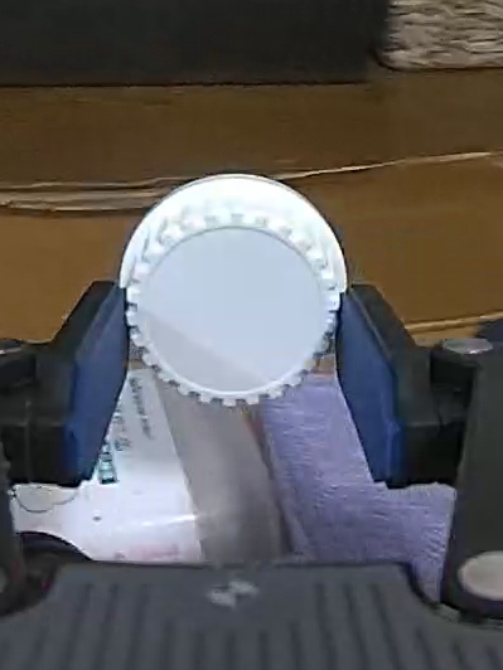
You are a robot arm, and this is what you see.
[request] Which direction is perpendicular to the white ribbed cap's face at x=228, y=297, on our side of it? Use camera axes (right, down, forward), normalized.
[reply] (0.04, 0.25, -0.97)
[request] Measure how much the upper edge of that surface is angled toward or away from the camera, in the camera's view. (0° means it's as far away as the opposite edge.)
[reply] 13 degrees toward the camera
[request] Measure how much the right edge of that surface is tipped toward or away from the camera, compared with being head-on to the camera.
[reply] 1 degree away from the camera
